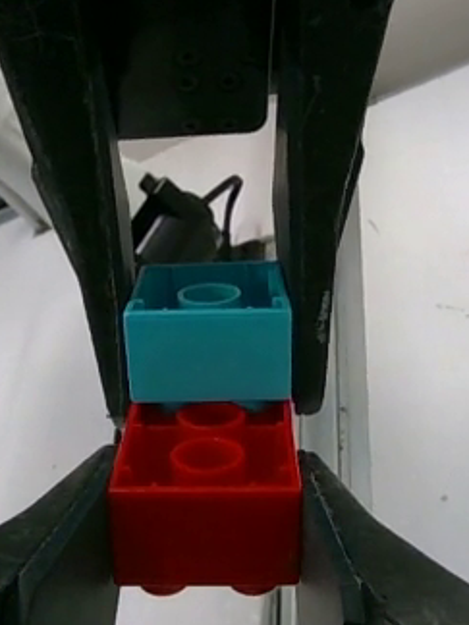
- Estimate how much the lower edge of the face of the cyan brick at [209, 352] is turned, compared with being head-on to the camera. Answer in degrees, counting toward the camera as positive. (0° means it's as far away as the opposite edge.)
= -20
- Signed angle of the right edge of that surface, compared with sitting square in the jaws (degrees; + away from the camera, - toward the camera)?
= 0
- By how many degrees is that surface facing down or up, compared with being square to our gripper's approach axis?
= 28° up.
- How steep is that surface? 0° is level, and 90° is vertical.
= 65°.
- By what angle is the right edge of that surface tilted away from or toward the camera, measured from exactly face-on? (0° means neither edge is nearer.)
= 3° toward.
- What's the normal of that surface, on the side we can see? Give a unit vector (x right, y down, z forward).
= [-0.02, 0.30, -0.95]
